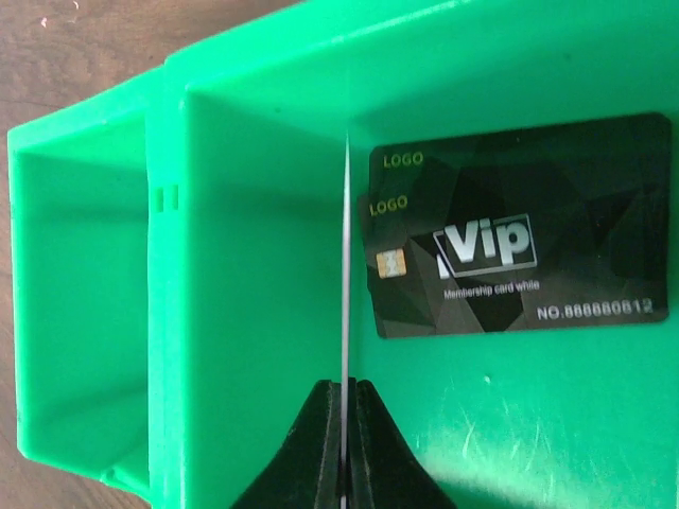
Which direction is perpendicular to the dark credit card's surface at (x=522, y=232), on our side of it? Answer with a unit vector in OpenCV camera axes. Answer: (-0.57, 0.05, -0.82)
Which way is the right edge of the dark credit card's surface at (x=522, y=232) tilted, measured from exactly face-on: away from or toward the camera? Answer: toward
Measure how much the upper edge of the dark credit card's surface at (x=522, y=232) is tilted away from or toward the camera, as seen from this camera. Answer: 0°
